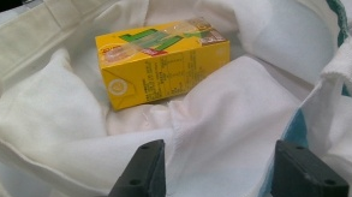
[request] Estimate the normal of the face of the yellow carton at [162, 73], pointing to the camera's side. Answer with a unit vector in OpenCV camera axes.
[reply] x=0.26, y=0.48, z=-0.84
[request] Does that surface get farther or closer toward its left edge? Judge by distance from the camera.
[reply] closer
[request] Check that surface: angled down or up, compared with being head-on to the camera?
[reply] down
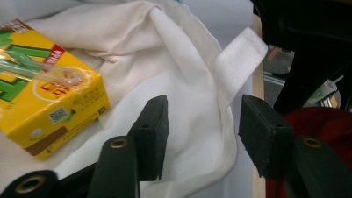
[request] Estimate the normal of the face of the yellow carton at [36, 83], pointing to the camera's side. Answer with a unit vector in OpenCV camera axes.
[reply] x=0.12, y=-0.62, z=-0.78
